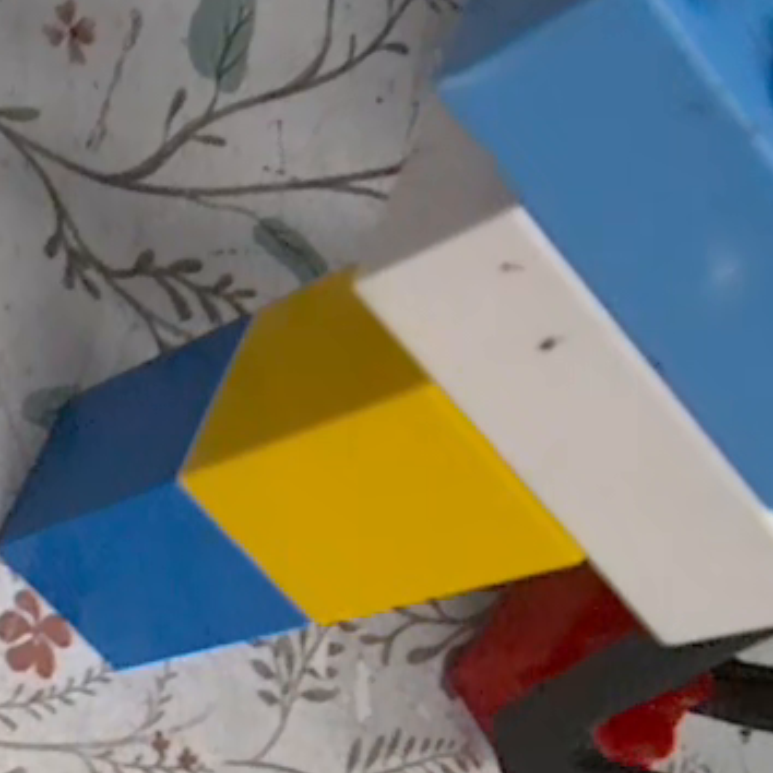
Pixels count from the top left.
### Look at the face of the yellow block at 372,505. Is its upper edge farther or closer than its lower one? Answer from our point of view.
closer

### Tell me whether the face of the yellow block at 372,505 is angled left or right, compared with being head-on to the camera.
left

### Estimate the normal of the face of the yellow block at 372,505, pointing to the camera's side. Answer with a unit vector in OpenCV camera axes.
(-0.27, 0.67, -0.69)

